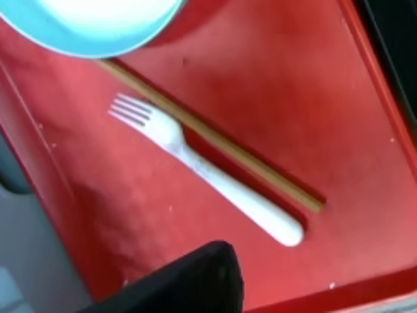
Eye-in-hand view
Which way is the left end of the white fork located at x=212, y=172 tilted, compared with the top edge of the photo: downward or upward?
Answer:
Upward
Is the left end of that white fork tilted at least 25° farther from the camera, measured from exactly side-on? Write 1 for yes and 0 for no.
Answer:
0
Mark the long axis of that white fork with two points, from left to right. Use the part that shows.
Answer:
x=116, y=96 and x=299, y=242
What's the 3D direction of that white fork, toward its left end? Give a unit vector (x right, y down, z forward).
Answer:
x=-0.71, y=-0.64, z=0.28
